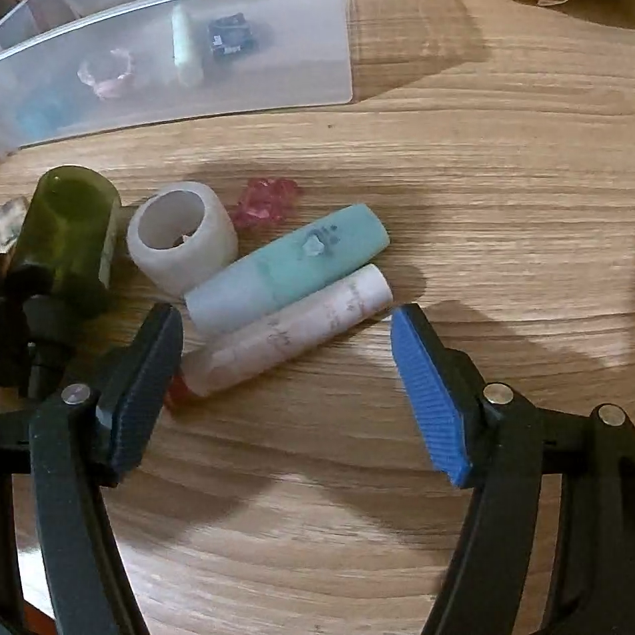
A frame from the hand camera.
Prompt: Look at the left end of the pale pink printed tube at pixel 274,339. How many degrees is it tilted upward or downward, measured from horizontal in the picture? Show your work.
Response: Ends: left 160,391; right 386,281
Result: 26 degrees downward.

